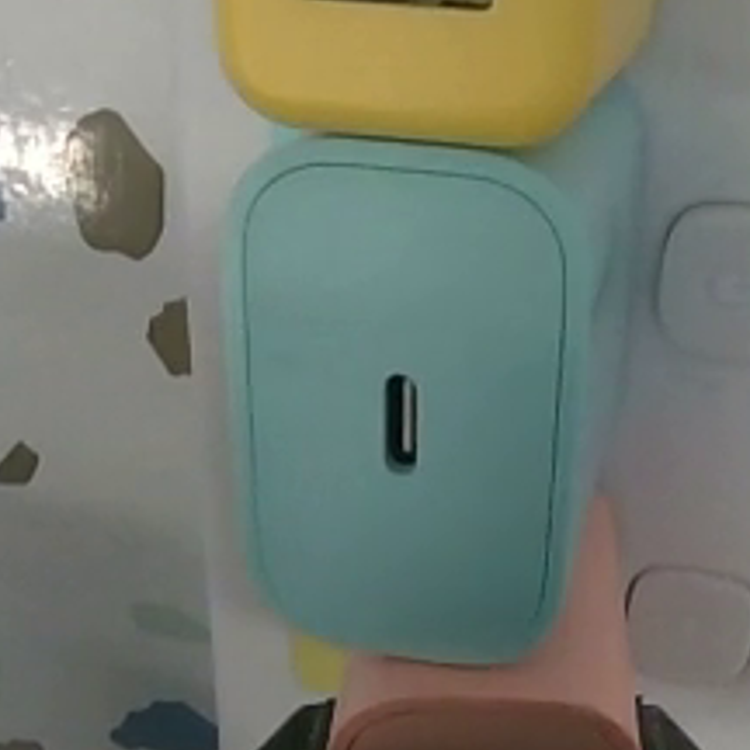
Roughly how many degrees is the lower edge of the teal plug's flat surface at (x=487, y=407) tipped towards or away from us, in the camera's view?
25° away from us
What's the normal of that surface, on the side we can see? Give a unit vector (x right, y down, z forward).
(-0.17, 0.40, -0.90)
